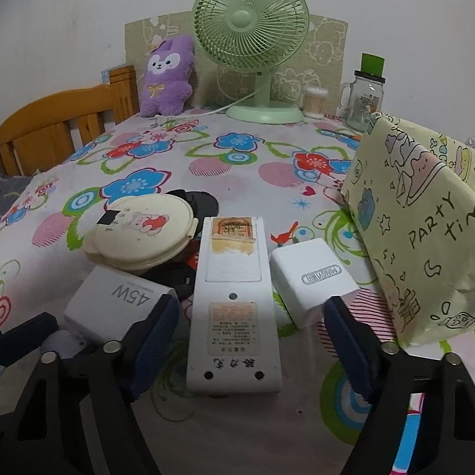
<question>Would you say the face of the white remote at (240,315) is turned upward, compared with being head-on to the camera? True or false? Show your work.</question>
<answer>Normal (right, down, forward): (-0.01, -0.72, -0.69)
Result: True.</answer>
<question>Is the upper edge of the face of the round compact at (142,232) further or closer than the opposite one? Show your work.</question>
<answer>Normal (right, down, forward): (0.02, -0.71, -0.70)
Result: Further.</answer>
